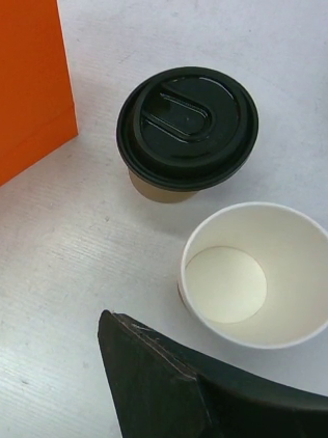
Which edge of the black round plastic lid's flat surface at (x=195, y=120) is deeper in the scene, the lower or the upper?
upper
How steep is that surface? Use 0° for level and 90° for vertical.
4 deg
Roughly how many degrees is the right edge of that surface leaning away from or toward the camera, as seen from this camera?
8 deg away
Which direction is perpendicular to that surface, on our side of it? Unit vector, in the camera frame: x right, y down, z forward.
(0.09, -0.28, -0.96)
